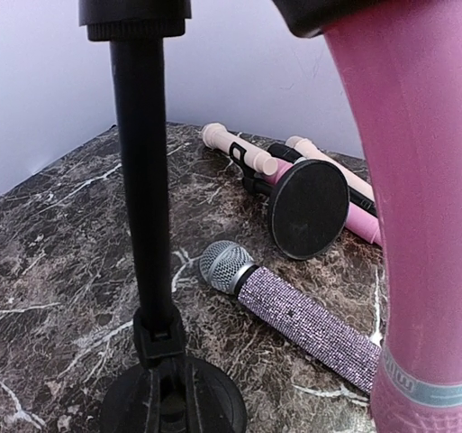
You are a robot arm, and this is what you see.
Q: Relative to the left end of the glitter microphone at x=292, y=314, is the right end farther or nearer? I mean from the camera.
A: Nearer
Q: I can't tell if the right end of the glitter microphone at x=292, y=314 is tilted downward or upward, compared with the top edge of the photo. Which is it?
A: Down
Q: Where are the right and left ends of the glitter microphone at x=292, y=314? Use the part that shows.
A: x=381, y=376 and x=204, y=251
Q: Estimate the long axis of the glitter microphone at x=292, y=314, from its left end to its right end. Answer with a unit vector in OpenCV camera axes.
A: (0.77, 0.45, -0.45)
